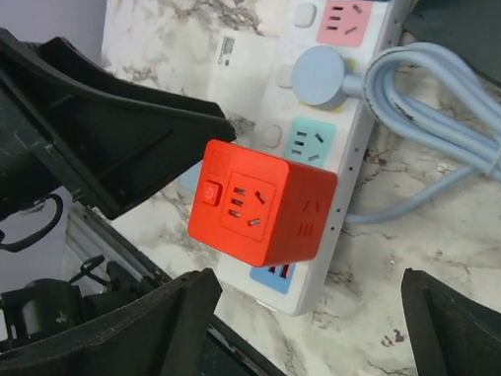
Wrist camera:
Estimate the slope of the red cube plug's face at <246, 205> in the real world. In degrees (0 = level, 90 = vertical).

13°

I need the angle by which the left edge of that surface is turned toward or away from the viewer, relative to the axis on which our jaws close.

26° away

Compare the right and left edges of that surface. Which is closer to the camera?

right

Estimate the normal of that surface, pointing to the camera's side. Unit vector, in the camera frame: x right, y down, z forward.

(-0.59, -0.09, -0.80)

